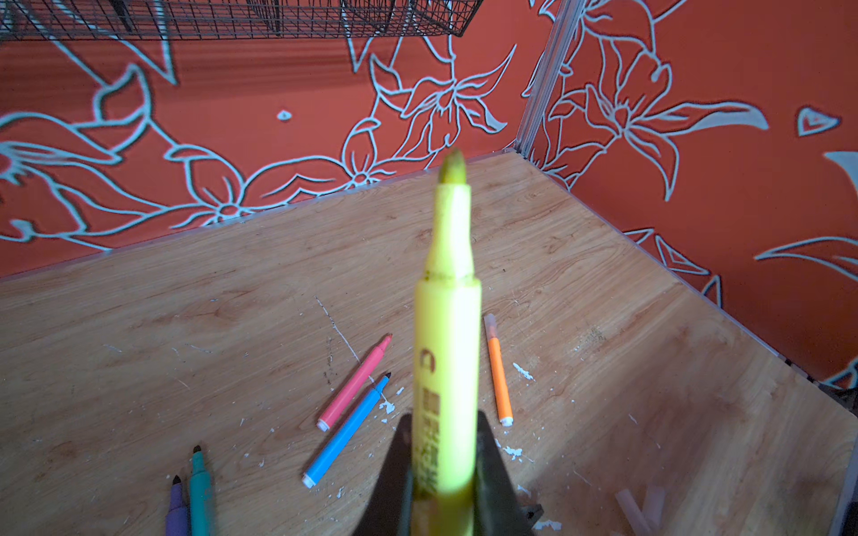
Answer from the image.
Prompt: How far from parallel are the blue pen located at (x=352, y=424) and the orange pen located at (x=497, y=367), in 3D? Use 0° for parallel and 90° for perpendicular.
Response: 34 degrees

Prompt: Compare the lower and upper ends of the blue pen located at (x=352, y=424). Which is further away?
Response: upper

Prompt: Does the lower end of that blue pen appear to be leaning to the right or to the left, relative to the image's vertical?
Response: left

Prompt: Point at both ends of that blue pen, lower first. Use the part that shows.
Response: (x=306, y=486) and (x=390, y=373)

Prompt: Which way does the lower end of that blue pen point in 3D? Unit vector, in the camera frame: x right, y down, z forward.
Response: (-0.55, 0.58, -0.60)

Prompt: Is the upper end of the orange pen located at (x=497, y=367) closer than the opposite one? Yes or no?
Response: no

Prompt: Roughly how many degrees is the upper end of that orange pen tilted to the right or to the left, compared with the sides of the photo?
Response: left by 9 degrees

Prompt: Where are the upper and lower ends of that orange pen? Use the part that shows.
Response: (x=488, y=313) and (x=507, y=426)

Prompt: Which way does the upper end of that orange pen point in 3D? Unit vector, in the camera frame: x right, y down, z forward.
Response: (-0.01, -0.74, 0.67)

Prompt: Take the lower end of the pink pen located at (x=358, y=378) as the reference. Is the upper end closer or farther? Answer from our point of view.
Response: farther

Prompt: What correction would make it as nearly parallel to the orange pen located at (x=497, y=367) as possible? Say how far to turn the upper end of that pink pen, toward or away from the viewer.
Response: turn it away from the viewer by 9 degrees

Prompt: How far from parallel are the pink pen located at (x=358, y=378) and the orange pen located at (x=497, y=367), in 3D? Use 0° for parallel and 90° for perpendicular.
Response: 32 degrees

